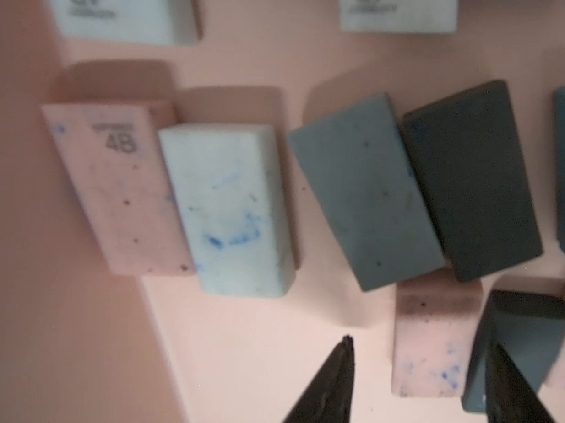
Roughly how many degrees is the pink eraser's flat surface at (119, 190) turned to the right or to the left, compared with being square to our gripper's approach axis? 3° right
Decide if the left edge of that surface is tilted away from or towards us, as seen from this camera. away
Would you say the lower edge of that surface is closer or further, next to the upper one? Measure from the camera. further
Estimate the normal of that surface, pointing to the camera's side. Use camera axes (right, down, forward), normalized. x=-0.33, y=0.47, z=-0.82
